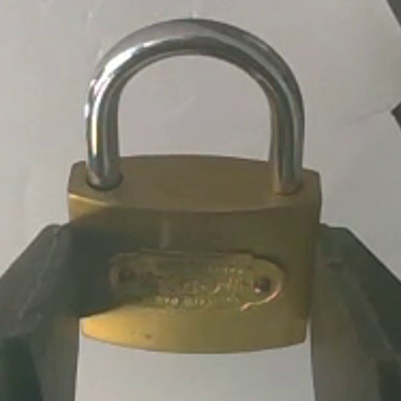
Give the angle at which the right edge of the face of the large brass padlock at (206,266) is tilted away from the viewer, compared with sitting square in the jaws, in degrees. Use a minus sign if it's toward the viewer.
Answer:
-2
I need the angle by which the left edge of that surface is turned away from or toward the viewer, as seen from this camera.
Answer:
Away from the viewer by 1°.
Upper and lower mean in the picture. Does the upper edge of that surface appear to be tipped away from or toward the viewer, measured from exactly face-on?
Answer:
Toward the viewer.
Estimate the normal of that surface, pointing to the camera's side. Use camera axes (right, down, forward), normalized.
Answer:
[-0.03, 0.49, -0.87]
